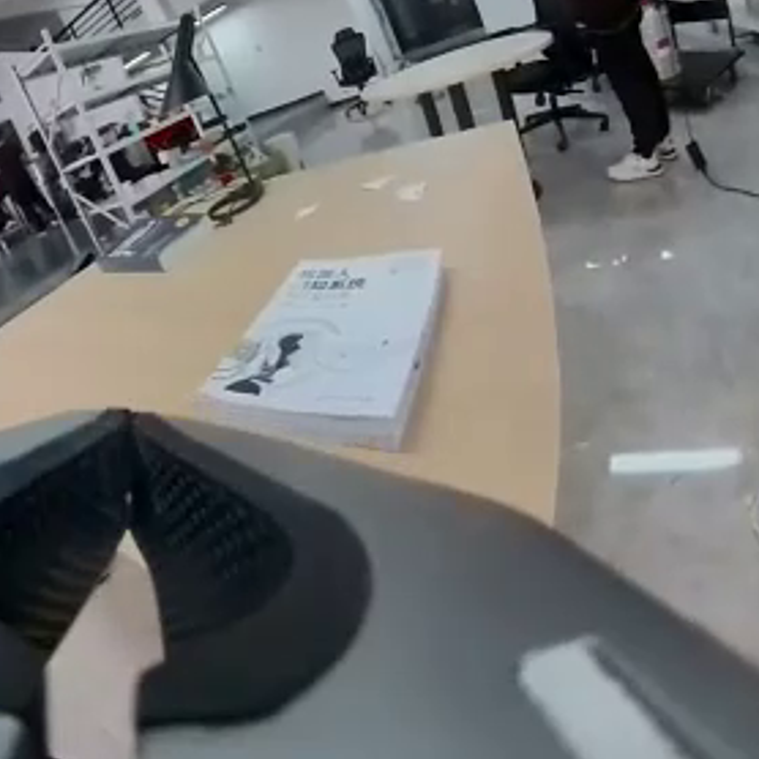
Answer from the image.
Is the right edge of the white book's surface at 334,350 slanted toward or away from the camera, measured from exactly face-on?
Toward
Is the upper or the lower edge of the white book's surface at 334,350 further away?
Upper
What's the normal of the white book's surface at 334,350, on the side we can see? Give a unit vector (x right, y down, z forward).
(-0.18, -0.71, -0.68)
